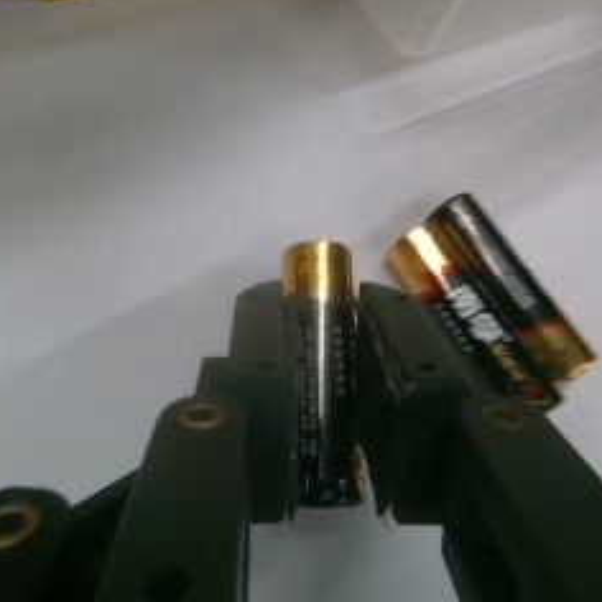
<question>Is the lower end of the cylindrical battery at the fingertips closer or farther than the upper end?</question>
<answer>Closer.</answer>
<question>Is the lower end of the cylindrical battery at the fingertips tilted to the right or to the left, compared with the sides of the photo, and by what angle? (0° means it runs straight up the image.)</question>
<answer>3° right.</answer>
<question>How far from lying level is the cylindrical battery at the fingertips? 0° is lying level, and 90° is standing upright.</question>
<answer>4°.</answer>
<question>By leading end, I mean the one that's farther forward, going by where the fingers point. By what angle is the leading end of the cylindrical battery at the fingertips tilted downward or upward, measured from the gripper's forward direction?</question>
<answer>53° up.</answer>
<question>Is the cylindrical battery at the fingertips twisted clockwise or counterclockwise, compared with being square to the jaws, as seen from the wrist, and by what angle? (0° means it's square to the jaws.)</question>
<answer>2° CCW.</answer>
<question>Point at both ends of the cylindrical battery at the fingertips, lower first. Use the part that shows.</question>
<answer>332,506 and 316,241</answer>
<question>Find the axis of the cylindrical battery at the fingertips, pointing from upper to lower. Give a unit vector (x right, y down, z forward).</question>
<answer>x=0.05, y=0.95, z=-0.32</answer>
